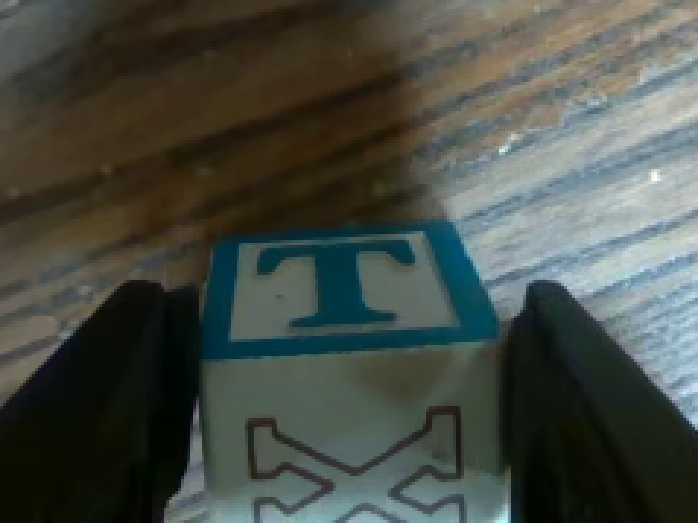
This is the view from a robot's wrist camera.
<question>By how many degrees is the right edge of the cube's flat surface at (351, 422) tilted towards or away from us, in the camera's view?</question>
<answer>5° away</answer>
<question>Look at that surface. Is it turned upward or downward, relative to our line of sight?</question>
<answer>Down</answer>
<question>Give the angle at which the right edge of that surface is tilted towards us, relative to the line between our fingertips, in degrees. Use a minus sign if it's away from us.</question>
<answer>-3</answer>
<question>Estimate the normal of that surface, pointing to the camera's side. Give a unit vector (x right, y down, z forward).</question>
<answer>x=0.08, y=0.29, z=-0.95</answer>
